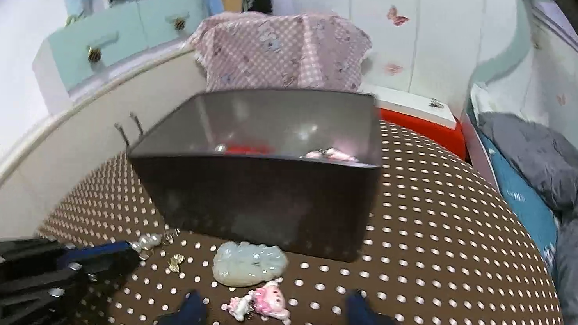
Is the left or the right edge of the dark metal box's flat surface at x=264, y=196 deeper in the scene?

the left edge

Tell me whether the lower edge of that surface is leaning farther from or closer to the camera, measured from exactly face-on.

farther from the camera

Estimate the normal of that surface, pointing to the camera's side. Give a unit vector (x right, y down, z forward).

[-0.23, 0.56, -0.79]

